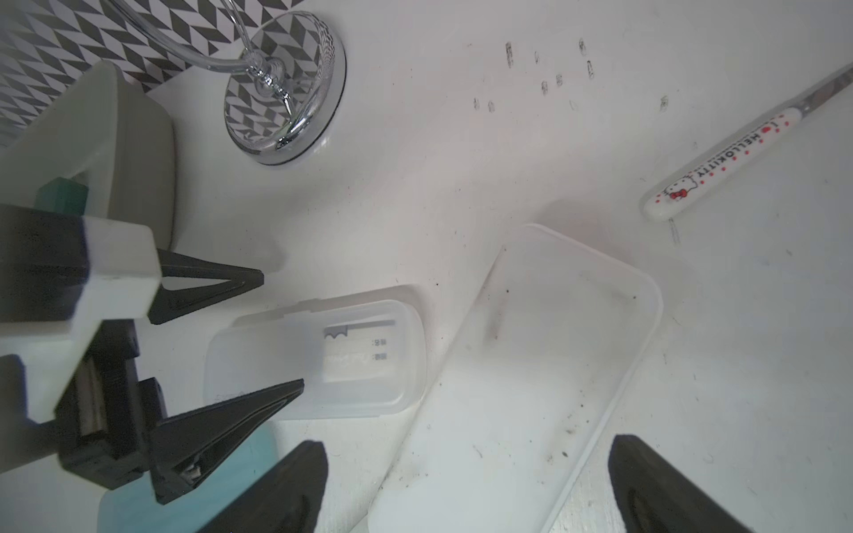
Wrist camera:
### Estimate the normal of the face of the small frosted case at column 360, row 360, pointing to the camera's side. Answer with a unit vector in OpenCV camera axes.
x=-0.39, y=-0.20, z=-0.90

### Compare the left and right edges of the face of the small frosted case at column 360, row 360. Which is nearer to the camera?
right

